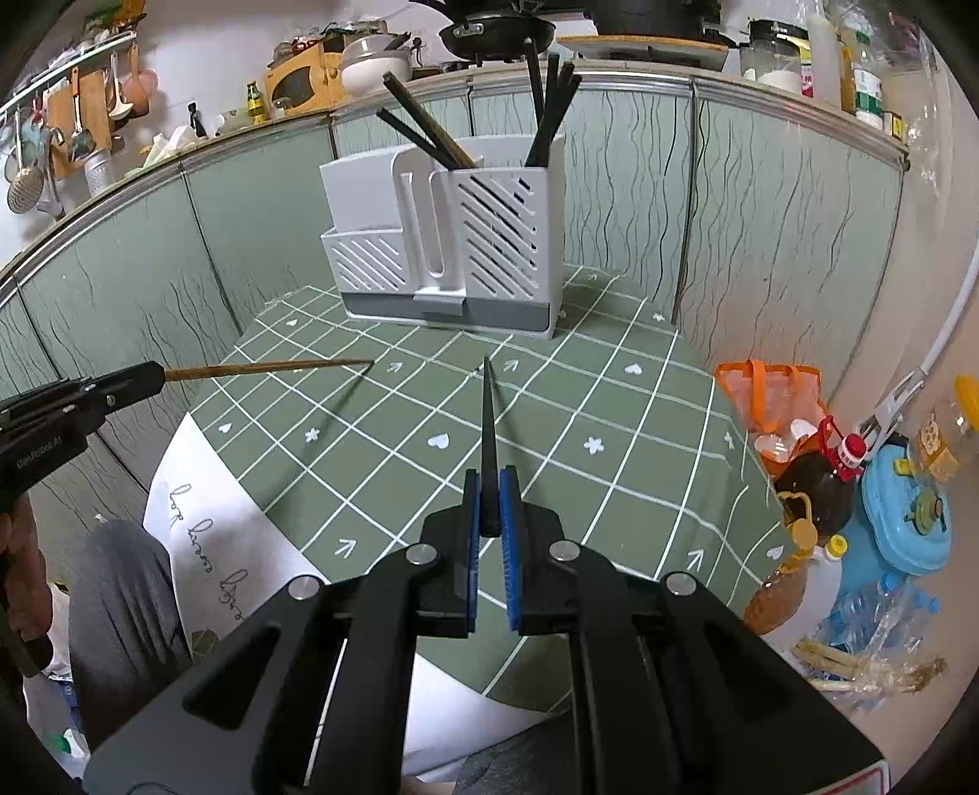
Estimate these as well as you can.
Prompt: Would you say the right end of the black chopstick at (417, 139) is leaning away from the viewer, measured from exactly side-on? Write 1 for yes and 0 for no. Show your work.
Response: Ends: right (456, 170); left (377, 110)
Axis, left to right (right, down, forward): x=0.63, y=0.24, z=0.74
Result: 1

